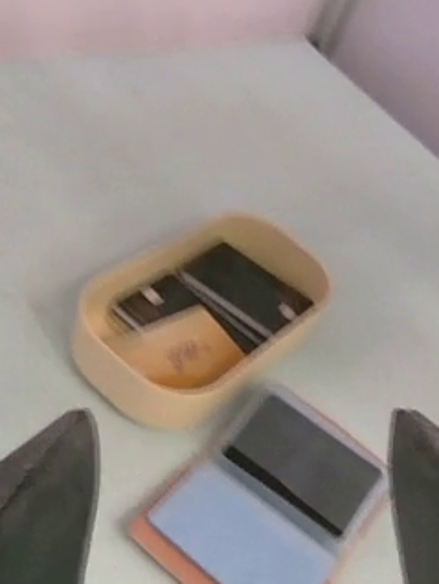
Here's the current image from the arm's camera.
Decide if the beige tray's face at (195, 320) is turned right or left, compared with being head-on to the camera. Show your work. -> Normal (right, down, forward): (0.29, -0.67, -0.69)
Result: right
